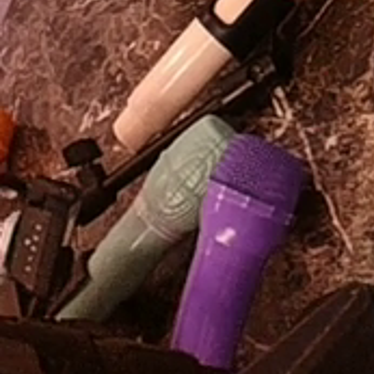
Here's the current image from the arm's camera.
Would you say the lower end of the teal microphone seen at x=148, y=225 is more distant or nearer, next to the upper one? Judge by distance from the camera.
more distant
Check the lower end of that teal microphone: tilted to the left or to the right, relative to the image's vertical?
left
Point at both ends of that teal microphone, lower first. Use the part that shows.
x=77, y=333 and x=222, y=121
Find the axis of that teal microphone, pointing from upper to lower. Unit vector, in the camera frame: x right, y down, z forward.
(-0.57, 0.74, 0.36)
